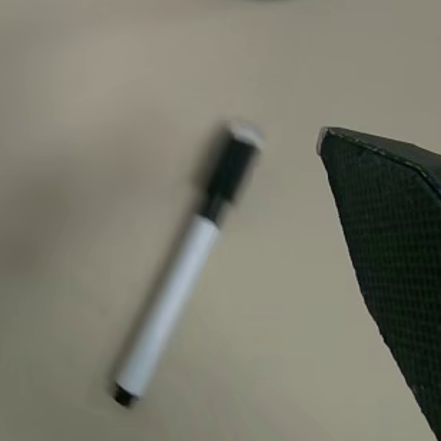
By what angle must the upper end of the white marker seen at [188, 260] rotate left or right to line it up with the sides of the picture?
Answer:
Turn it left by 25 deg.
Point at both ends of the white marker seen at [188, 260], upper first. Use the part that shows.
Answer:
[249, 126] and [122, 404]
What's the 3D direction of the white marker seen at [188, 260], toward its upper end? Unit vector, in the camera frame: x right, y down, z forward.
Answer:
(0.42, -0.90, 0.08)
